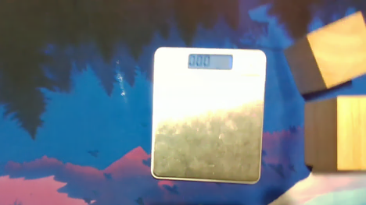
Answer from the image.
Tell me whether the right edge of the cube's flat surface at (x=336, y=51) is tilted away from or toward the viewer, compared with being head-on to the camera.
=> Away.
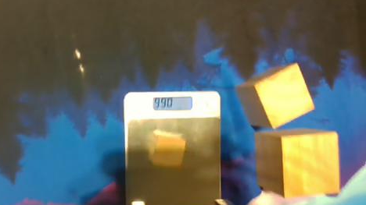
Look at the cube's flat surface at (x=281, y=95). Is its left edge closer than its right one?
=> Yep.
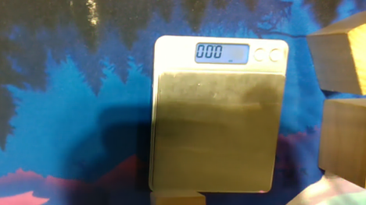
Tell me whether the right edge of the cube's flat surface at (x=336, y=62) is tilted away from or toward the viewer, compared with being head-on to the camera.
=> Toward.
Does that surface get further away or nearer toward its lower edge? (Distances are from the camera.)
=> Further away.
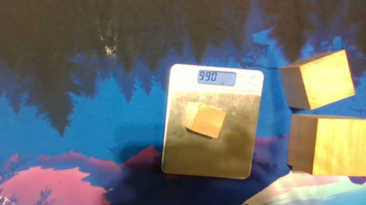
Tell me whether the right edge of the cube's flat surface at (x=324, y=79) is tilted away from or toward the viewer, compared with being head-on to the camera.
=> Away.
